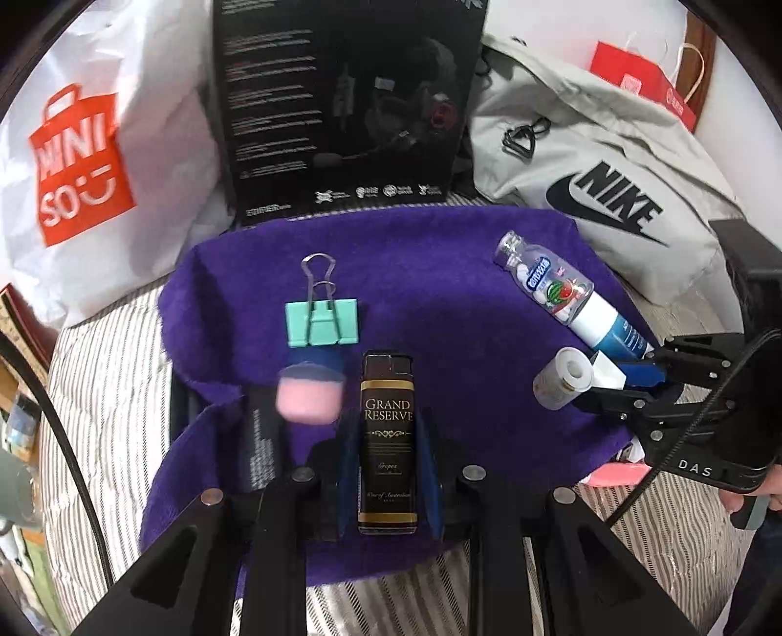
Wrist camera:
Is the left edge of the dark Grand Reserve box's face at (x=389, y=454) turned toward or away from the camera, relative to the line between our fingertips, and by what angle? 1° toward the camera
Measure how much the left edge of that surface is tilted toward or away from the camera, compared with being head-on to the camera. 2° toward the camera
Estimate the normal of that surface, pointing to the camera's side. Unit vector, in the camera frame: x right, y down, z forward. (0.04, -0.55, -0.84)
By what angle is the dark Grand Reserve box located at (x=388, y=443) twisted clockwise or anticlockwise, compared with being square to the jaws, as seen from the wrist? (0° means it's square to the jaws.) 1° anticlockwise
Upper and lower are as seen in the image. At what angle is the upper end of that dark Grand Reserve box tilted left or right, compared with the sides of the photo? 1° left
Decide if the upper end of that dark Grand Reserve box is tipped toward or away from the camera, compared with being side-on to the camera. Away from the camera
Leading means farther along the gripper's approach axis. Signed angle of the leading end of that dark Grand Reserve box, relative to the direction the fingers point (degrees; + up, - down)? 46
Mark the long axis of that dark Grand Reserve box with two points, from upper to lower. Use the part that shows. (x=386, y=351) and (x=389, y=535)
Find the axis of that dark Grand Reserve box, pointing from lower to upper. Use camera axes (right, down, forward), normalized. (-0.02, -0.84, 0.54)
